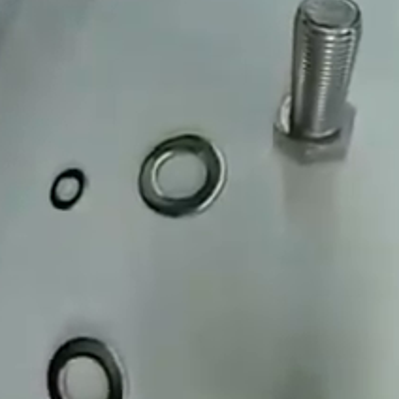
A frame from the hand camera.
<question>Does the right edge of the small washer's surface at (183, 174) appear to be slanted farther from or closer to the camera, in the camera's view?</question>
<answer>Closer.</answer>
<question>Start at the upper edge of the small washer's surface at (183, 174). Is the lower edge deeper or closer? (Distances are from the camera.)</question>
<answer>Closer.</answer>
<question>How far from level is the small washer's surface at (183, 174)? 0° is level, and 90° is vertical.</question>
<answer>0°.</answer>
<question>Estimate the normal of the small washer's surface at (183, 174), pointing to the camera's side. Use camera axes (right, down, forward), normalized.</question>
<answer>[-0.20, -0.37, -0.91]</answer>
